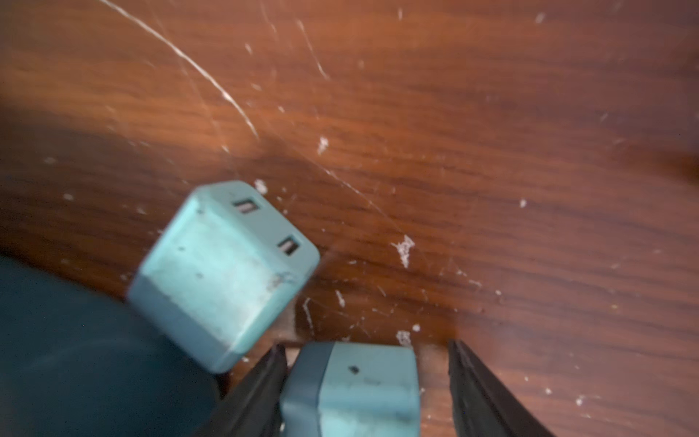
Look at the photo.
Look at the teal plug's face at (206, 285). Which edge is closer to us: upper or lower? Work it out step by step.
Normal (right, down, forward): (-0.11, 0.25, -0.96)
Result: Upper
